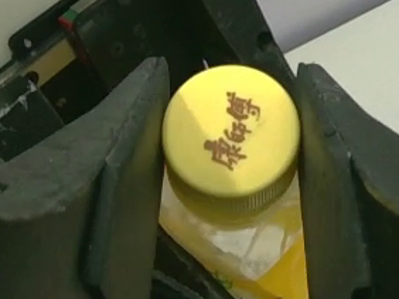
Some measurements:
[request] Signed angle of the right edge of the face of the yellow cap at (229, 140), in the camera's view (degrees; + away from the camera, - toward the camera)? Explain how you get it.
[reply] Normal (right, down, forward): [-0.13, -0.31, -0.94]
Result: -5
